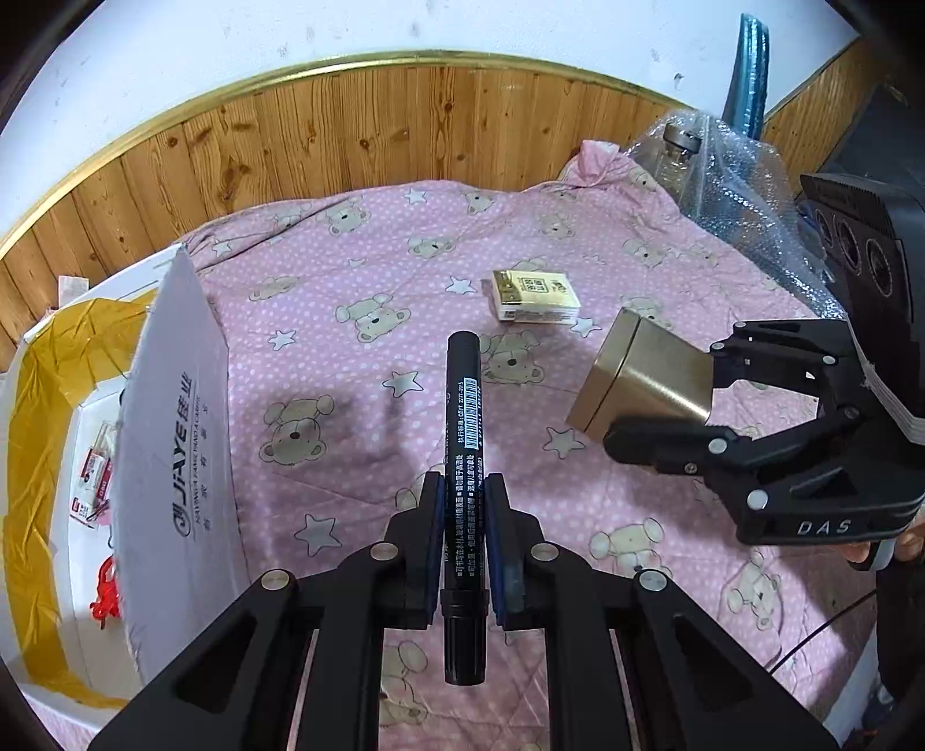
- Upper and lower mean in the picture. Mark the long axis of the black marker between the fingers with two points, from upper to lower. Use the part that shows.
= (463, 331) and (465, 686)
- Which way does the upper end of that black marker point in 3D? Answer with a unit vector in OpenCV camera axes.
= (0.00, -0.87, 0.49)
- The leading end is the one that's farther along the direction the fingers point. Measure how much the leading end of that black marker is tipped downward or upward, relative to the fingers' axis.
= 48° up
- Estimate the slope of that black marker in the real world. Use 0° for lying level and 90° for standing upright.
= 8°
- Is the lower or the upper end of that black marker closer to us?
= Lower
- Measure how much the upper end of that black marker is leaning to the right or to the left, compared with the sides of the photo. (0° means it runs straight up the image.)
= 0°
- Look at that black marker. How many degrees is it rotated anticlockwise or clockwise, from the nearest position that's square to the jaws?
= 0°
